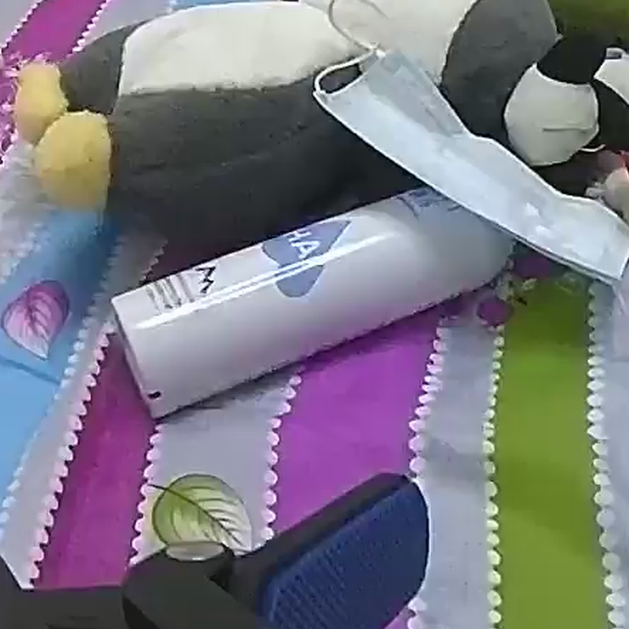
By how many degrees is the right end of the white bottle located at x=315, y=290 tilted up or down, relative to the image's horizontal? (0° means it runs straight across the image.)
up by 21 deg
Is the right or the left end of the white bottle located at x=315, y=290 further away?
the right end
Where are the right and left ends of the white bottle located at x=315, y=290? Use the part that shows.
x=506, y=219 and x=127, y=362
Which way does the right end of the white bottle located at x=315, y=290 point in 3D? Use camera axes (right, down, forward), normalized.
(0.90, -0.34, 0.27)
